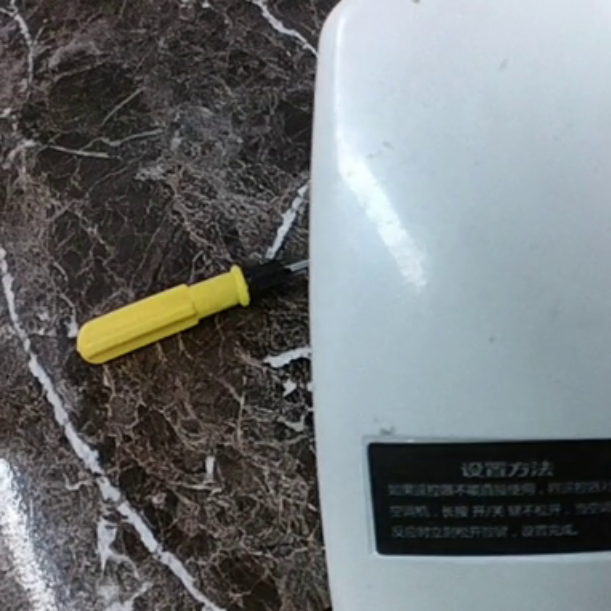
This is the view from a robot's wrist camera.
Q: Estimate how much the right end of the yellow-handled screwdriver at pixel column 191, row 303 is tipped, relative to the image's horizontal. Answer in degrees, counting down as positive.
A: -21
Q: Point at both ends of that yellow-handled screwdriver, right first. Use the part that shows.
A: column 307, row 262 and column 77, row 350
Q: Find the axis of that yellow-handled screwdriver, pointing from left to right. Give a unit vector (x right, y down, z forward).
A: x=0.92, y=-0.33, z=0.22
